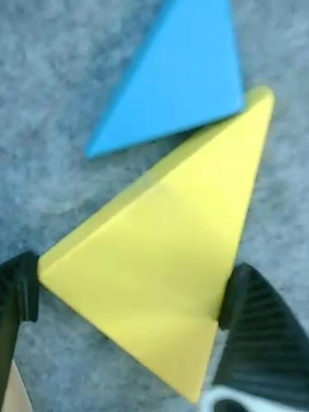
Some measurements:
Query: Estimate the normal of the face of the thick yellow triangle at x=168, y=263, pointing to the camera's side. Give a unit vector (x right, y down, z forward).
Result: [0.19, 0.48, -0.86]
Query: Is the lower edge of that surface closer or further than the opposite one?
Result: Further
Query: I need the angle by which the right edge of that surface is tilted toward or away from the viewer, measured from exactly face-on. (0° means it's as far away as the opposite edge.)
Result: 15° away from the viewer
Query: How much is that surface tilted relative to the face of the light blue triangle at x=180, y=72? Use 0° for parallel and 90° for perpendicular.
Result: 2°
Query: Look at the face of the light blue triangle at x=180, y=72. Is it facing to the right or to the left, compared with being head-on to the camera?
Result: To the right
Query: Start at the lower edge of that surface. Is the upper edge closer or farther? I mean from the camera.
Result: Closer
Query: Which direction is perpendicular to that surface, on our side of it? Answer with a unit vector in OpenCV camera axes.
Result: [0.18, 0.44, -0.88]
